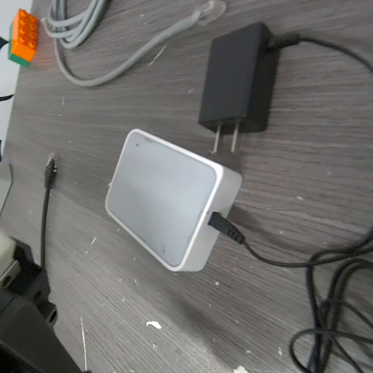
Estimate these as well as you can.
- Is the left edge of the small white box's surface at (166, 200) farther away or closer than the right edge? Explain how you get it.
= Normal (right, down, forward): x=-0.64, y=-0.20, z=-0.74
Result: Farther away.
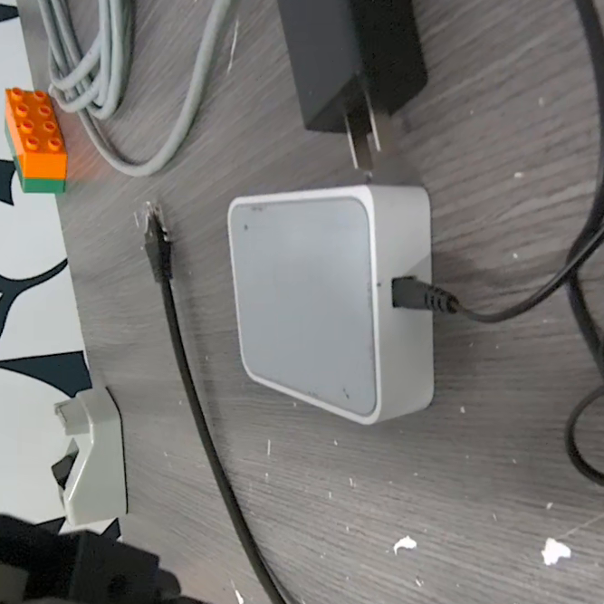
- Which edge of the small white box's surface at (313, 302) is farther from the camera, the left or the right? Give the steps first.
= Normal (right, down, forward): x=-0.87, y=0.11, z=-0.48
Result: Left.
